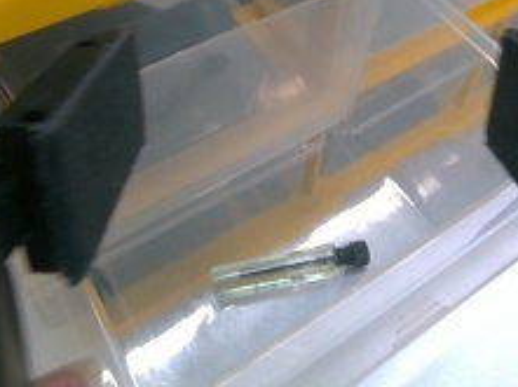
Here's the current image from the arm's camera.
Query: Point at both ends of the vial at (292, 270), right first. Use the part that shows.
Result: (369, 251) and (214, 288)
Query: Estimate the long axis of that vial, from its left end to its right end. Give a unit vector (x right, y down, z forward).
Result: [0.98, -0.20, 0.08]
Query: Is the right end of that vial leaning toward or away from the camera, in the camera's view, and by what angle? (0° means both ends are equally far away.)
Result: 6° away from the camera
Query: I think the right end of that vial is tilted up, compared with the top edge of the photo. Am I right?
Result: Yep
